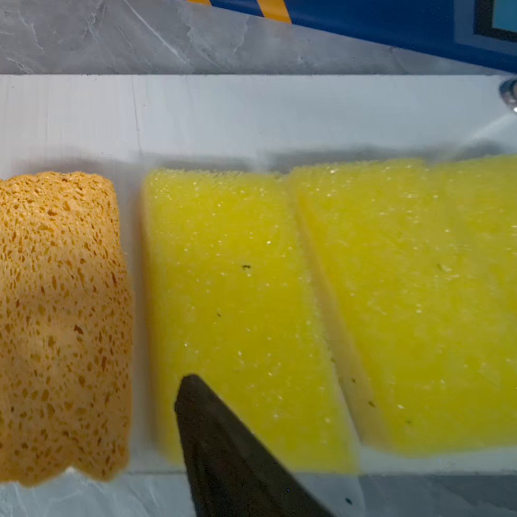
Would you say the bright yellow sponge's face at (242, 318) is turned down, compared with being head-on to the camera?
no
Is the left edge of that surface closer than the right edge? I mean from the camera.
yes
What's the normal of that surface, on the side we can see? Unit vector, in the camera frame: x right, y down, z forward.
(0.49, -0.28, -0.83)
